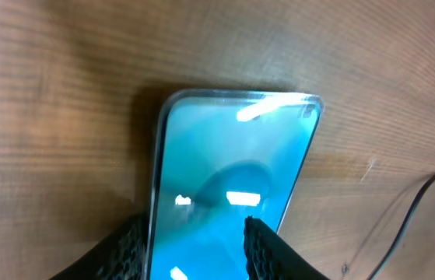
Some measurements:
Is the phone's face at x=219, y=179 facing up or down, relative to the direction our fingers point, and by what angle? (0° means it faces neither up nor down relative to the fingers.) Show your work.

Normal (right, down, forward): x=0.47, y=0.41, z=-0.78
Fingers: x=-0.06, y=-0.44, z=0.90
Result: 0 deg

